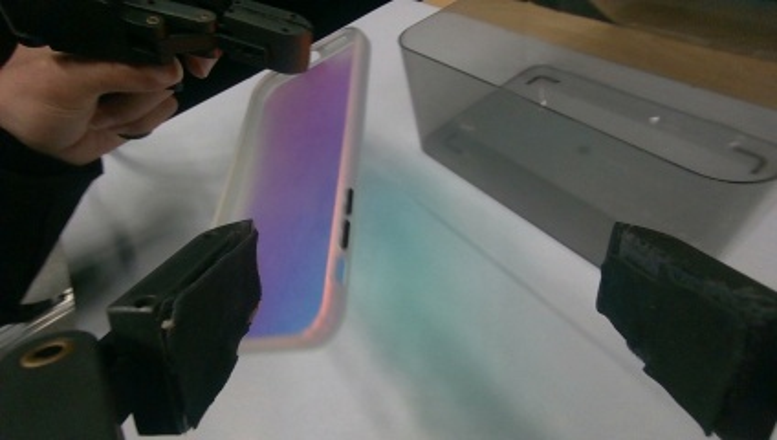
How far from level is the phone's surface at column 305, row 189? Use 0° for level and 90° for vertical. 23°
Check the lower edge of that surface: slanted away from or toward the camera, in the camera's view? toward
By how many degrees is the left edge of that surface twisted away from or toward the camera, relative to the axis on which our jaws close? away by 35°
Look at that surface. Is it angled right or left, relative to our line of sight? left
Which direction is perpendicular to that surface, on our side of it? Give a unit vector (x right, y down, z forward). (-0.56, -0.44, -0.70)
